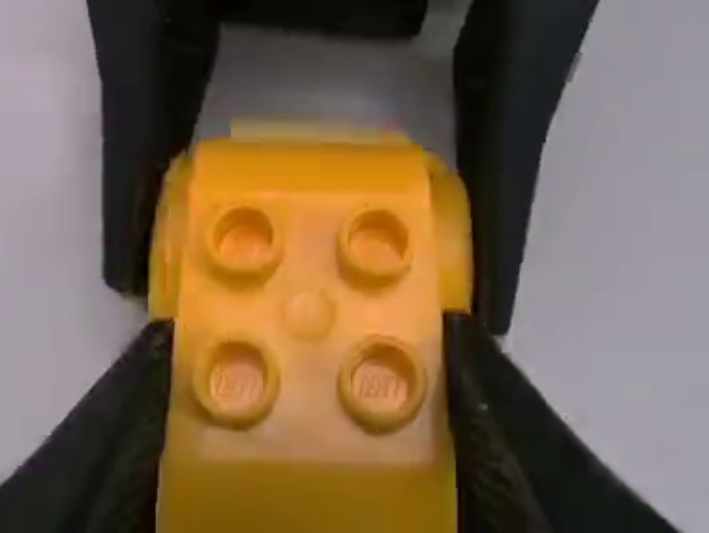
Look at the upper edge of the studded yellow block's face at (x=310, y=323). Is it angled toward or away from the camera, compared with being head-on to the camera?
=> away
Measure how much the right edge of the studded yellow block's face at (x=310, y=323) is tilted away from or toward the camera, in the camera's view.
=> away by 1°
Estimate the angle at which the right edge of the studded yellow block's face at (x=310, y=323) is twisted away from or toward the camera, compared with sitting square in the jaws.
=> away by 1°
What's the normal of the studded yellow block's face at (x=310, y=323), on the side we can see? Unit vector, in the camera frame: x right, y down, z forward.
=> [0.07, -0.34, -0.94]
